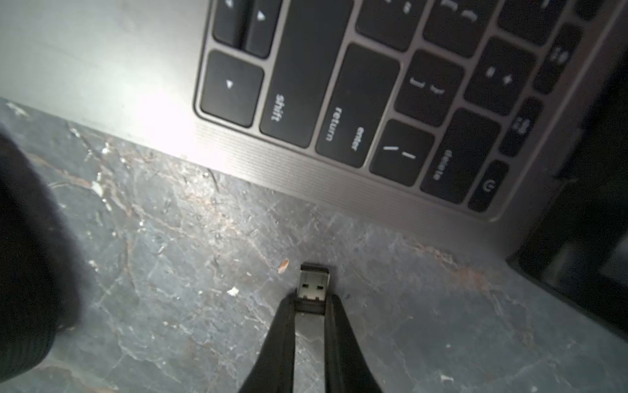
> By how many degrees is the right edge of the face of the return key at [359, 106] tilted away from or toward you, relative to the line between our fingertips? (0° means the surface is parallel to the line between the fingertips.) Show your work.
Normal (right, down, forward): x=-0.01, y=0.33, z=-0.94
Line between the fingertips: x=1.00, y=0.01, z=0.02
Result: 1 degree toward
